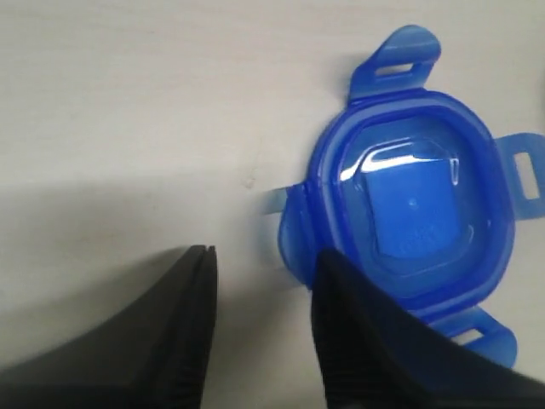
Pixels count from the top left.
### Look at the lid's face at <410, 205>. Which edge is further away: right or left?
the right edge

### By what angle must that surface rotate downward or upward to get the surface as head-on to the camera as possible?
turn it 3 degrees downward

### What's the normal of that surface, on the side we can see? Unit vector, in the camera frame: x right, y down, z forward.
[0.31, -0.04, -0.95]

